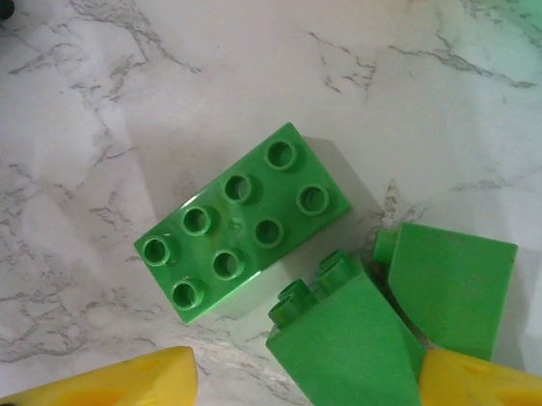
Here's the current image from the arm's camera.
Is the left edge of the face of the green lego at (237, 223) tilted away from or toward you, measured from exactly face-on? away
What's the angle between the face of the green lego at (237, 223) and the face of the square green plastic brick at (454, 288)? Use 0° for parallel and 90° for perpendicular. 1°
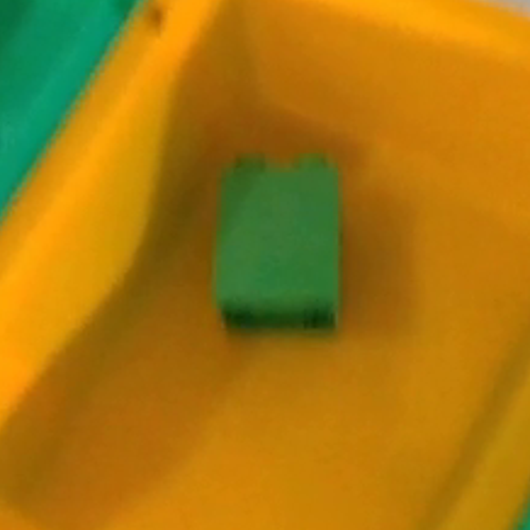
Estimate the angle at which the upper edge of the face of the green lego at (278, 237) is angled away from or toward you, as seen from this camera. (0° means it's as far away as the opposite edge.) 21° away
